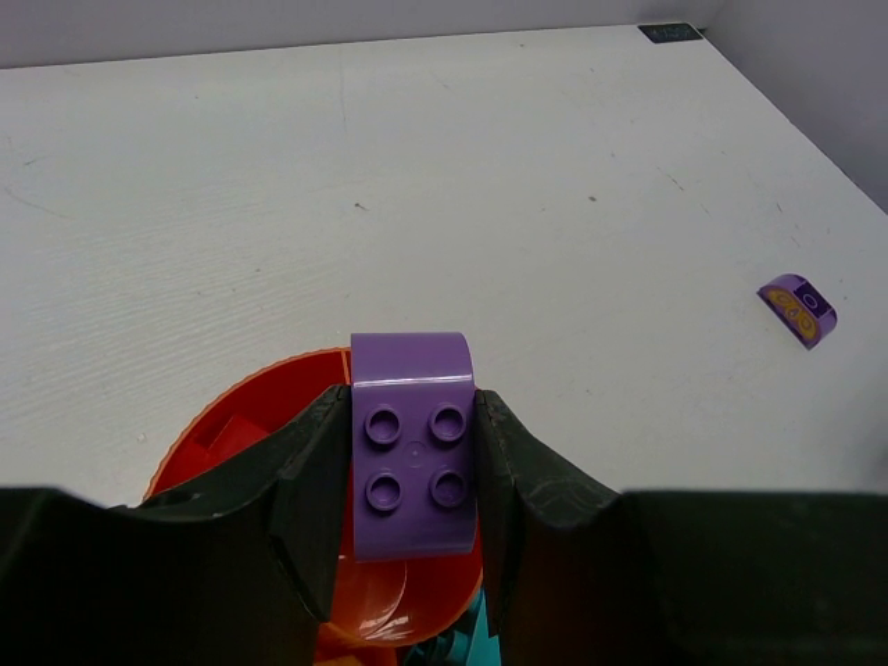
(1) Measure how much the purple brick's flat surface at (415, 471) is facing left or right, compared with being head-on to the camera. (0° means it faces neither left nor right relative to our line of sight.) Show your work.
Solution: Normal (right, down, forward): (0.12, -0.01, -0.99)
Result: right by 4 degrees
